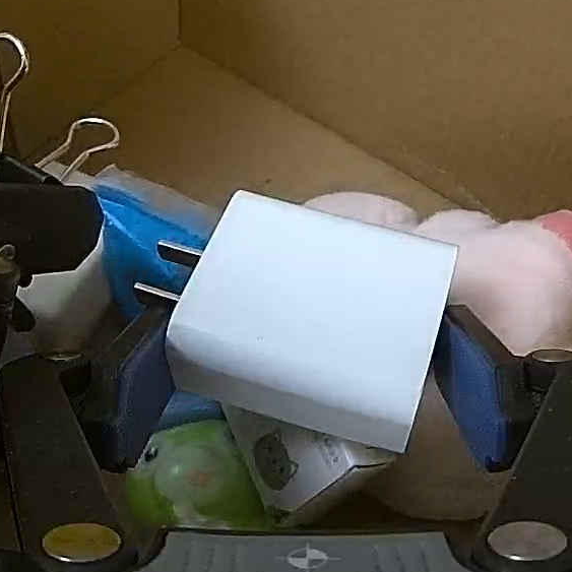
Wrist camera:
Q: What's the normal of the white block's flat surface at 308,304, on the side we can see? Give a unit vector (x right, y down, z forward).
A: (-0.04, -0.54, -0.84)
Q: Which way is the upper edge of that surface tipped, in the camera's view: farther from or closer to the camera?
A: Farther
